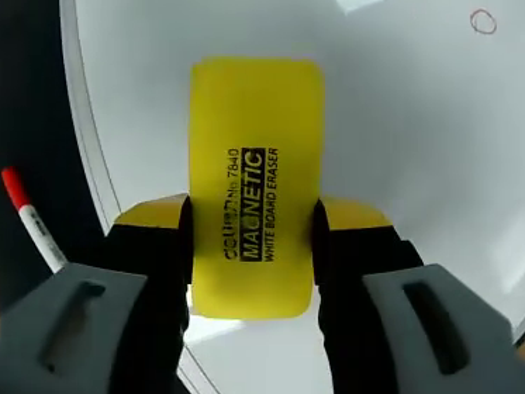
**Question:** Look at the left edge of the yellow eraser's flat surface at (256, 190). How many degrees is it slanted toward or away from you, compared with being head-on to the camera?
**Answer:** toward by 1°

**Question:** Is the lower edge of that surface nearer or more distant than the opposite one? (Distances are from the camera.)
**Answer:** more distant

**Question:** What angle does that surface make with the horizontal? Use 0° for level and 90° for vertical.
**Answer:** 19°

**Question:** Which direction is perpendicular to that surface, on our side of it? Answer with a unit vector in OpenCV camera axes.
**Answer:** [0.04, 0.28, -0.96]

